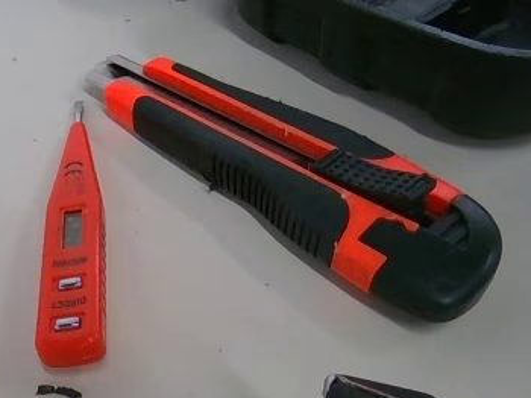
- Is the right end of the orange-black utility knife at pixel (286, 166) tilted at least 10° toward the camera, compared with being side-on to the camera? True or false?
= True
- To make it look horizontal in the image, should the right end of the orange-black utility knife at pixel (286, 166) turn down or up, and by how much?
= Turn it up by 29°
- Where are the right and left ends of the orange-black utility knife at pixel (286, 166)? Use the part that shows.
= (492, 282) and (94, 61)
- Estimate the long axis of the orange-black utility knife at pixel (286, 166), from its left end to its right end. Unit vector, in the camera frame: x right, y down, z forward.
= x=0.73, y=0.46, z=-0.51
